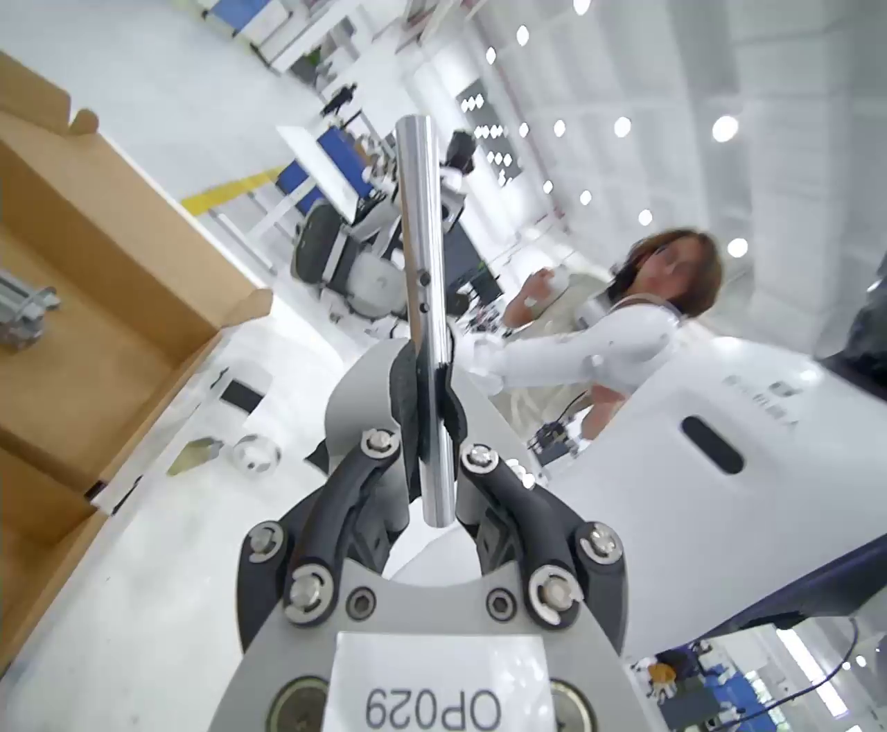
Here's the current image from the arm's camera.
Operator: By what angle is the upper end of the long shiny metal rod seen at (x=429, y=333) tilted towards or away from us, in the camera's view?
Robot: towards us by 7 degrees
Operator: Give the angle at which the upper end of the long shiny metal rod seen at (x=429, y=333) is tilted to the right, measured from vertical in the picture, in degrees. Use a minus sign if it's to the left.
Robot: -4
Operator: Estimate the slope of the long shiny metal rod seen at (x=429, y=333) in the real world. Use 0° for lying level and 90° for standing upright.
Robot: 30 degrees
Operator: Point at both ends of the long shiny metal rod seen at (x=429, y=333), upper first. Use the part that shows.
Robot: (x=414, y=115) and (x=442, y=527)
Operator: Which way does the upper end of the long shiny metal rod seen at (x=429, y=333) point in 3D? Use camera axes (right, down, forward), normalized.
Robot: (-0.06, -0.98, -0.19)
